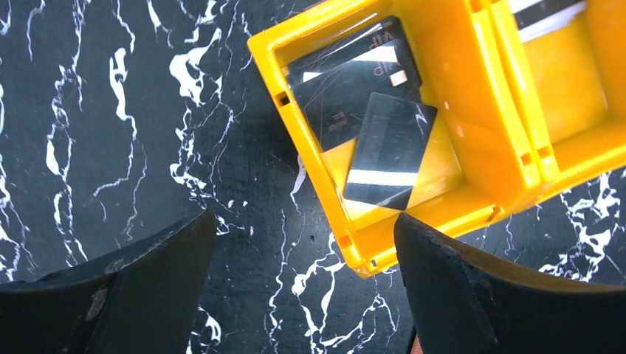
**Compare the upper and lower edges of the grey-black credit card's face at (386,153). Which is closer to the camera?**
the upper edge

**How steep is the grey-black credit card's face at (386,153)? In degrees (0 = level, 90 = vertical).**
2°

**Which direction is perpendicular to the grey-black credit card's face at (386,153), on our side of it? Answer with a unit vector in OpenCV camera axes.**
[0.04, 0.24, -0.97]

